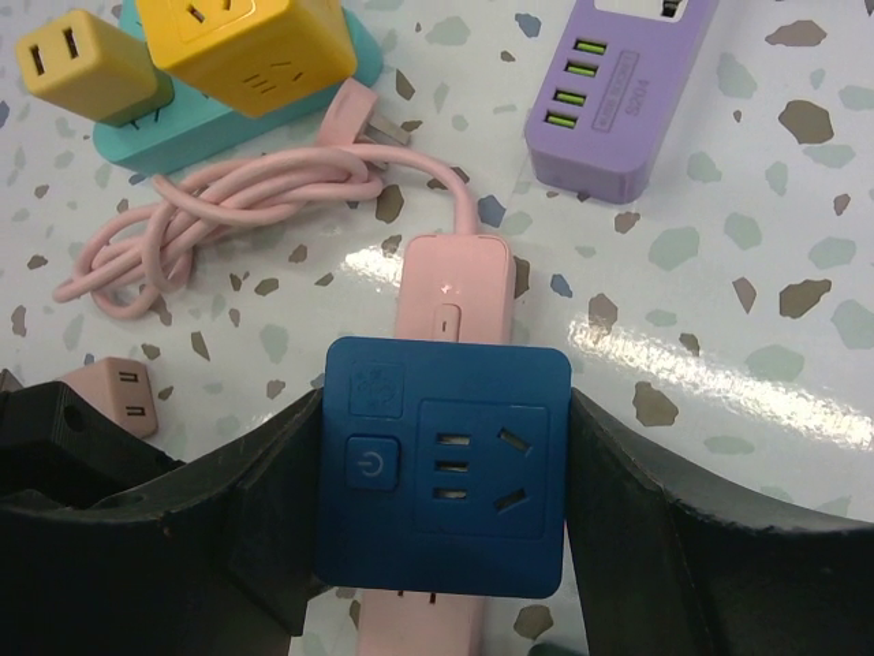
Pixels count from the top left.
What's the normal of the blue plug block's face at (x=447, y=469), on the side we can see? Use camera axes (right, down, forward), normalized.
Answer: x=-0.06, y=-0.16, z=-0.99
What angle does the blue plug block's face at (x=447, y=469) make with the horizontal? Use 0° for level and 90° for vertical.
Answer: 13°
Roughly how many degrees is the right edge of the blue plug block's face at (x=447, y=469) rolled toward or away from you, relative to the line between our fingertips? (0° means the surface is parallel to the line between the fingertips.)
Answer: 2° toward
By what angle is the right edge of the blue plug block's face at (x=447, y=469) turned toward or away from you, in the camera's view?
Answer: 2° toward
